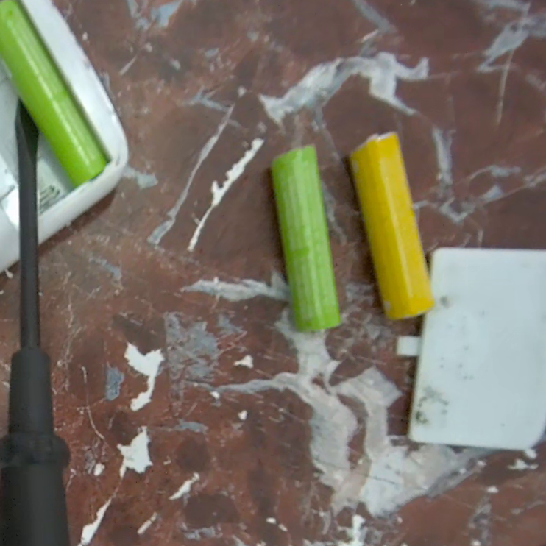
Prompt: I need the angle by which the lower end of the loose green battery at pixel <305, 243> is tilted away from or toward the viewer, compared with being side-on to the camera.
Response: toward by 4°

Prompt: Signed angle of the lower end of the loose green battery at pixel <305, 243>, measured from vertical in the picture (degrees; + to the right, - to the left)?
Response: 8

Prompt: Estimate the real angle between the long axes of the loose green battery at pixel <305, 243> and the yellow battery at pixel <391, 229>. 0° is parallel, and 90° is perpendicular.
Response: 6°

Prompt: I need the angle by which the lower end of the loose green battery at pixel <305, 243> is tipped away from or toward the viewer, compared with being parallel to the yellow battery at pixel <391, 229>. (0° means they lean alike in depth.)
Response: toward by 3°

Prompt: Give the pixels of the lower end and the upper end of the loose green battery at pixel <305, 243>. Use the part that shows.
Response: <318, 331> and <291, 150>

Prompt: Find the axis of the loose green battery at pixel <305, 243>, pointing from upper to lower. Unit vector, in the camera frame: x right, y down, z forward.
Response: x=0.20, y=0.98, z=-0.03

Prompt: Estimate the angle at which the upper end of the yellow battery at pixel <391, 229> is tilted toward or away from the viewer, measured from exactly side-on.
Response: 0°

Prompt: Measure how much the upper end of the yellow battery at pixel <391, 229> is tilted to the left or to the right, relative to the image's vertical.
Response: left by 13°

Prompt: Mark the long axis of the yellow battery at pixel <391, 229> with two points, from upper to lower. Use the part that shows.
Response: <369, 138> and <412, 317>

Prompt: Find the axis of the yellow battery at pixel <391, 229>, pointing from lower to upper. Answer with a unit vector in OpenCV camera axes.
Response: x=-0.29, y=-0.96, z=-0.01

